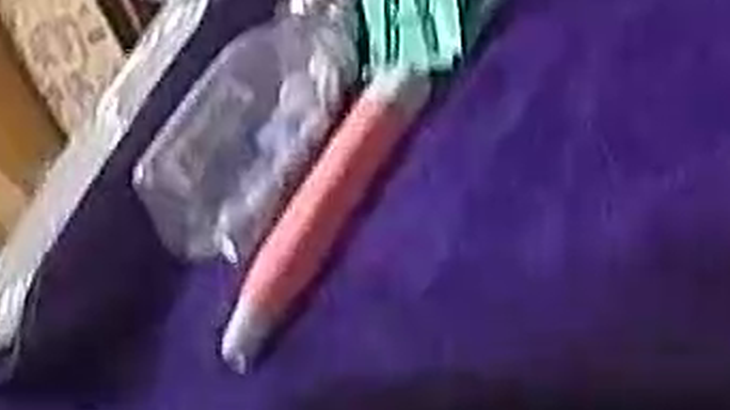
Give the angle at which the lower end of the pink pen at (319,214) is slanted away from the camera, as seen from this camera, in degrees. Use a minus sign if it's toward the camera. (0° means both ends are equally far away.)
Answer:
-21
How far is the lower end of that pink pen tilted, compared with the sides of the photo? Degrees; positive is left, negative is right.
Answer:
32
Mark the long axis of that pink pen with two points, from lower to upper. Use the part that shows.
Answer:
(229,366) and (416,68)
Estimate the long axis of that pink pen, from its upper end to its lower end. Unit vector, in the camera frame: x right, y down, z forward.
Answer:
(-0.50, 0.78, -0.38)
